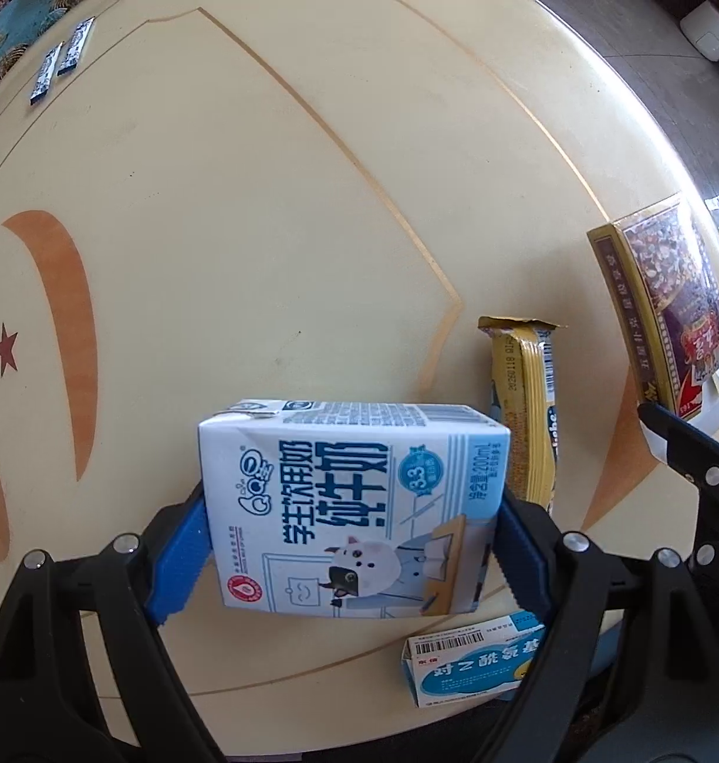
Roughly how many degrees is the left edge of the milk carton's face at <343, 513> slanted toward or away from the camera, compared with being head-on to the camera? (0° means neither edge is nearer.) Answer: 2° away from the camera
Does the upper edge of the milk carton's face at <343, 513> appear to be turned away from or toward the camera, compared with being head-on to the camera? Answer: toward the camera
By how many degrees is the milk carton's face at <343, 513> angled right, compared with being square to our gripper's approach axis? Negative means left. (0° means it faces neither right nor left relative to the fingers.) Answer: -1
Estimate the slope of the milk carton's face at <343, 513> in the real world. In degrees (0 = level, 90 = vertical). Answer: 2°
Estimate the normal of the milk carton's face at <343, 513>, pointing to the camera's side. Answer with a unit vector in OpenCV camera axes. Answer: [0.01, 0.09, -1.00]
